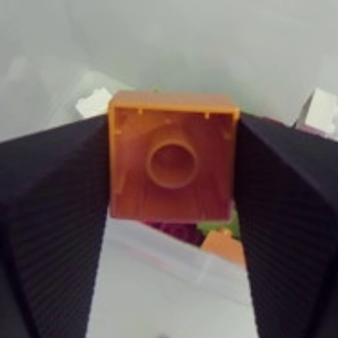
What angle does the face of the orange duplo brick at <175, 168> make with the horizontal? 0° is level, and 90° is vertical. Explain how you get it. Normal (right, down, forward): (-0.03, 0.37, -0.93)
Up: (-0.02, -0.38, -0.93)
Result: 44°
